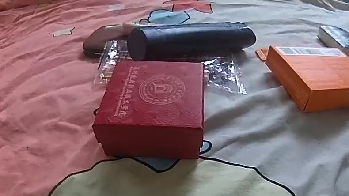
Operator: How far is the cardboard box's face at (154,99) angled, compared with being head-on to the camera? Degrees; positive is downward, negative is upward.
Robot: -47
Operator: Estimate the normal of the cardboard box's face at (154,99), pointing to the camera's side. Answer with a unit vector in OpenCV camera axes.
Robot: (-0.02, -0.73, -0.68)
